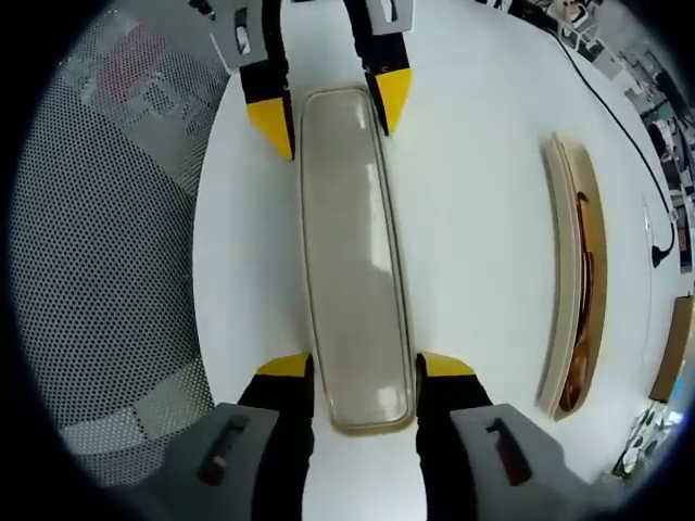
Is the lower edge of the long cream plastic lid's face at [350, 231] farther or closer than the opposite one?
closer
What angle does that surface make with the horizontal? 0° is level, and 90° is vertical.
0 deg
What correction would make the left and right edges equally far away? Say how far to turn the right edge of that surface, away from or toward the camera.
turn it 3 deg away from the camera
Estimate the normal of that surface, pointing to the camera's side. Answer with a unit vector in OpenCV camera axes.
x=-0.06, y=-0.09, z=-0.99
